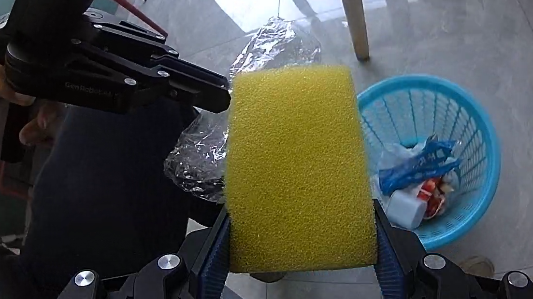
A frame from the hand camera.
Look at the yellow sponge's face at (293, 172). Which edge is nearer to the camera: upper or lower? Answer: Lower.
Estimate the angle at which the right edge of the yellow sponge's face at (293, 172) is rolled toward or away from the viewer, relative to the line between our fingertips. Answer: 5° toward.
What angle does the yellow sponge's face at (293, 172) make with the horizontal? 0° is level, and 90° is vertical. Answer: 20°.
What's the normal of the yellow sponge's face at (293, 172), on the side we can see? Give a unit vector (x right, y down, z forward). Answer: x=-0.19, y=-0.36, z=-0.91
